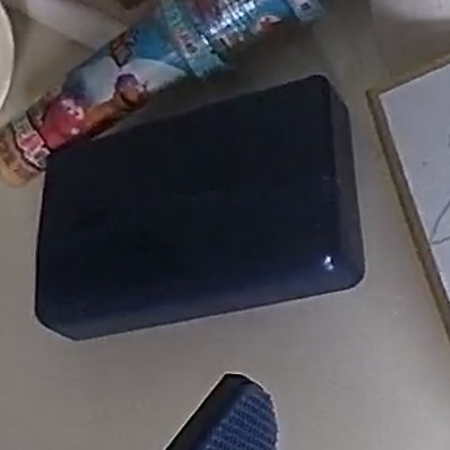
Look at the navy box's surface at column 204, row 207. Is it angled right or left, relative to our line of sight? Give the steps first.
Normal (right, down, forward): (-0.50, -0.32, -0.81)
Result: Left.
